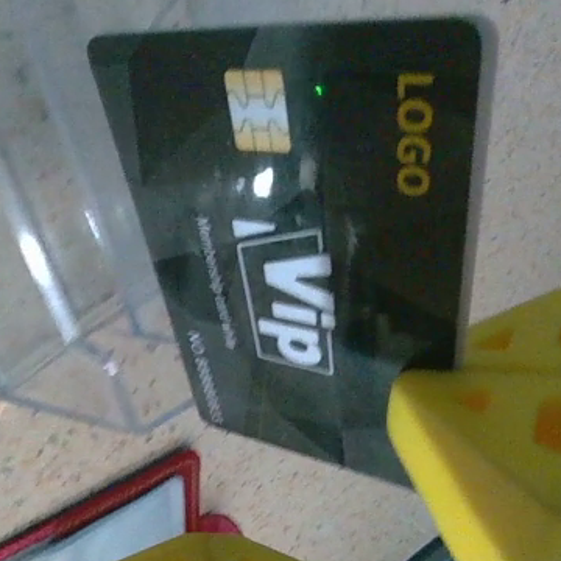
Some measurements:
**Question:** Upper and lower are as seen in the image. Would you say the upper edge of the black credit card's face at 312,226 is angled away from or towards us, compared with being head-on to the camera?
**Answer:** towards

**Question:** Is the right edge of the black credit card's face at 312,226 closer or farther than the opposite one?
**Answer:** closer

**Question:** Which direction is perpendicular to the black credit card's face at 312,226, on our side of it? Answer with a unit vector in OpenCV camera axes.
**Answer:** [-0.42, 0.55, -0.72]

